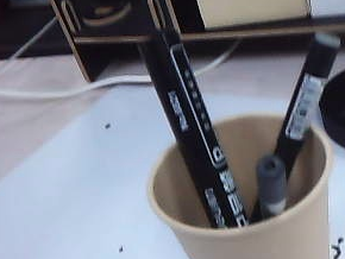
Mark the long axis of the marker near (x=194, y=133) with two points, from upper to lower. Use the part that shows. (x=154, y=32) and (x=232, y=230)
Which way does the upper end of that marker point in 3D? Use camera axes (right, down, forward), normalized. [-0.36, -0.93, -0.05]
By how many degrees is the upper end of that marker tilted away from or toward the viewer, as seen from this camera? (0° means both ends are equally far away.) 4 degrees toward
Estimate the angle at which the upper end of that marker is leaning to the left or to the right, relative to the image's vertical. 21 degrees left
